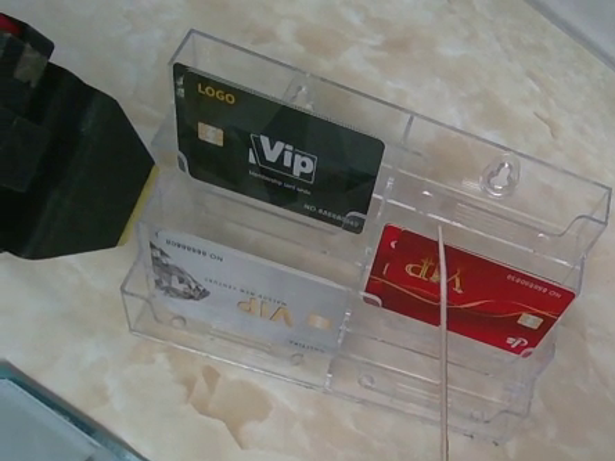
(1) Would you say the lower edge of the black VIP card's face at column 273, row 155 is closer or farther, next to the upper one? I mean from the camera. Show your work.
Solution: Normal (right, down, forward): x=-0.22, y=0.66, z=-0.72
Result: farther
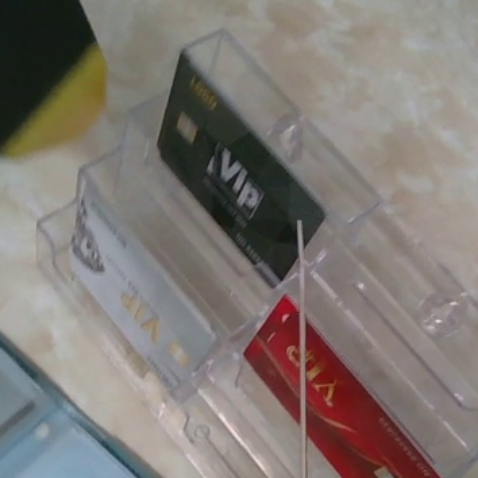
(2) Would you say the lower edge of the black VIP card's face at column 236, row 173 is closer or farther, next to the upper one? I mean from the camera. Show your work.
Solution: Normal (right, down, forward): x=-0.70, y=0.34, z=-0.63
Result: farther
